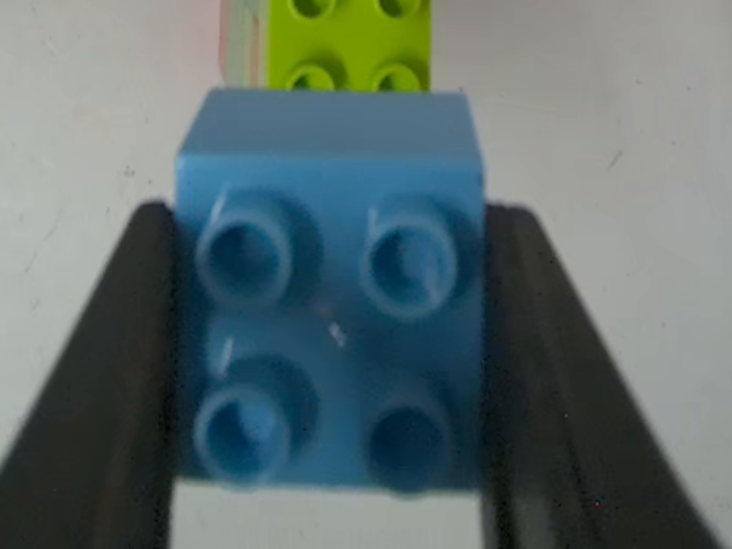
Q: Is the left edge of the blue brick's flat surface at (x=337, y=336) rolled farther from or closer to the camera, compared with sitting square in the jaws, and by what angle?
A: Closer by 1 degree.
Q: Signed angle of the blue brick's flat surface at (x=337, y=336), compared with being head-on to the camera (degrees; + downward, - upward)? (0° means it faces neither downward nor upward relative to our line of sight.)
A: 27
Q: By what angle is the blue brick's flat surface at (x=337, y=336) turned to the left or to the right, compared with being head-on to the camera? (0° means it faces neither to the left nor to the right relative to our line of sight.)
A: Right by 1 degree.
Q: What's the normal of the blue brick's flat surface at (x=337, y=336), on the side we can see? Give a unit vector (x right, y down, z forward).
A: x=0.05, y=0.41, z=-0.91
